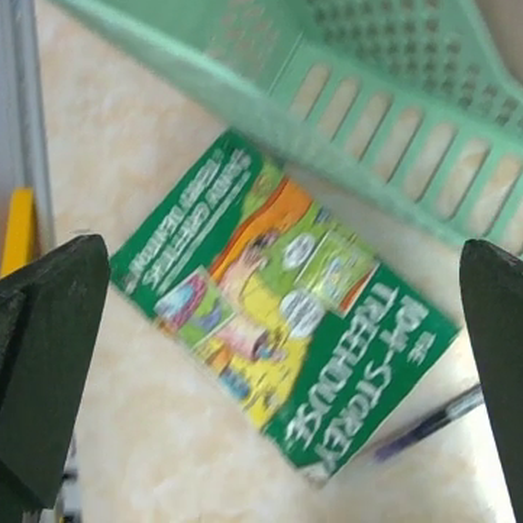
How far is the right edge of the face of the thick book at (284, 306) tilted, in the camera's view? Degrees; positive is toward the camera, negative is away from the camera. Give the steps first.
Normal (right, down, forward): x=-0.16, y=-0.05, z=-0.99
Result: 7

